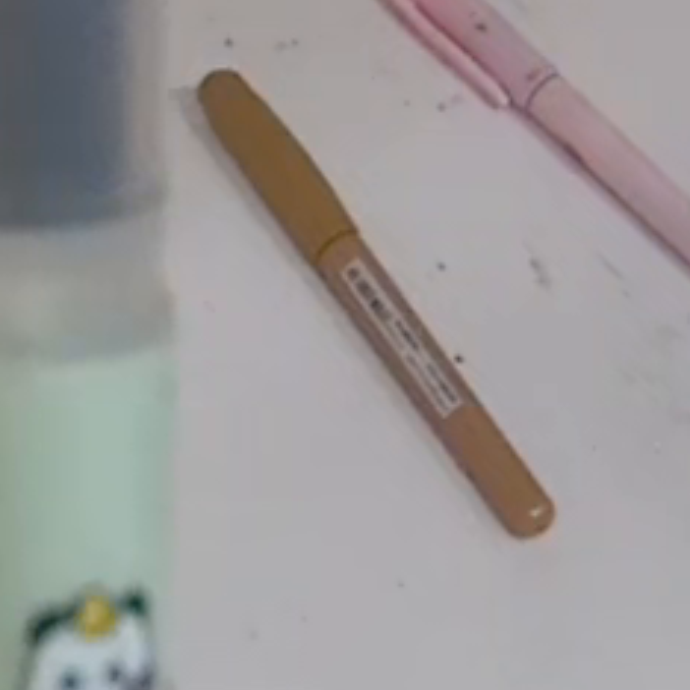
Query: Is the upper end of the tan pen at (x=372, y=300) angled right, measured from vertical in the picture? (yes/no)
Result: No
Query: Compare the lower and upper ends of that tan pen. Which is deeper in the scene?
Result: Upper
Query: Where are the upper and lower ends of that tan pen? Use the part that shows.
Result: (x=209, y=73) and (x=539, y=533)
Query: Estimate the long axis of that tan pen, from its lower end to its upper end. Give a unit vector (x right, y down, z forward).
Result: [-0.51, -0.70, 0.50]
